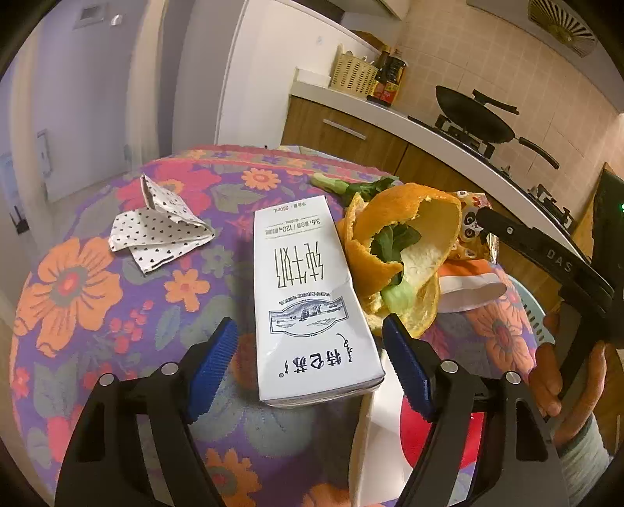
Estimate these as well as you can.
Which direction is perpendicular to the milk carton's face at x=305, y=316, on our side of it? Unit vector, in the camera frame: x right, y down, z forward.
x=-0.17, y=-0.66, z=-0.73

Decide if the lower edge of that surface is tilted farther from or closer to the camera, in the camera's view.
closer to the camera

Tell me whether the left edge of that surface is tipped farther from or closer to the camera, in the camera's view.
farther from the camera

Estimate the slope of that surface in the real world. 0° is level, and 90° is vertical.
24 deg

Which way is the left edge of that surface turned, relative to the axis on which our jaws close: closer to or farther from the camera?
farther from the camera

